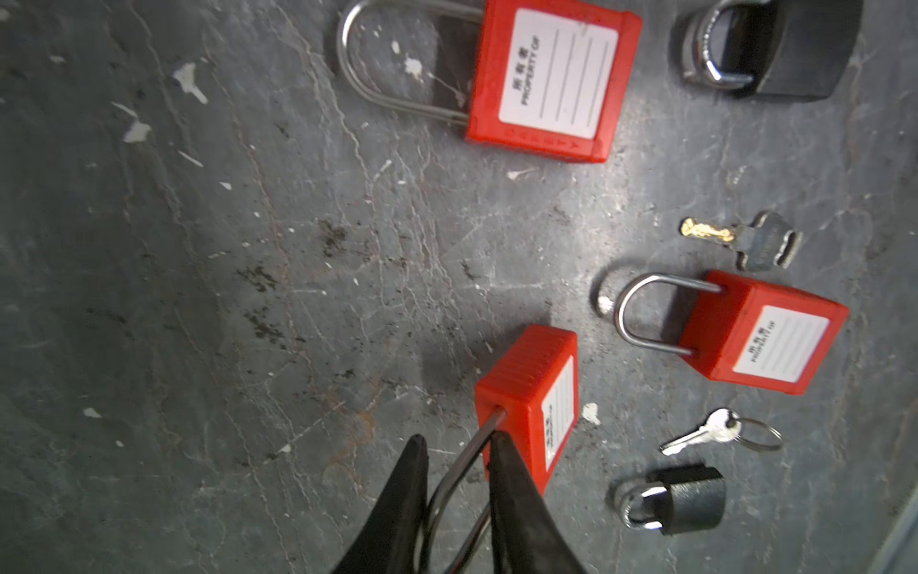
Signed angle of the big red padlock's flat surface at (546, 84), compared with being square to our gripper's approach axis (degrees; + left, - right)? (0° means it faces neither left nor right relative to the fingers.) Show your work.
Normal (right, down, forward): x=0.07, y=0.33, z=-0.94
Fingers: x=-0.01, y=-0.49, z=0.87
Result: -3

